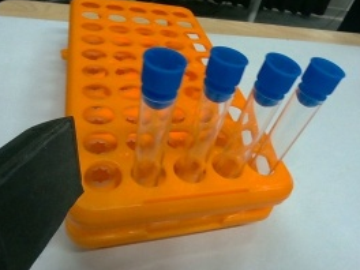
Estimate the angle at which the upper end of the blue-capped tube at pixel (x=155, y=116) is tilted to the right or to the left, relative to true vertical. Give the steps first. Ends: upper (x=167, y=48); lower (x=144, y=185)
Axis, lower to upper (right, down, forward): [0.18, -0.69, -0.70]
Up: [0.18, -0.70, -0.69]
Result: 0 degrees
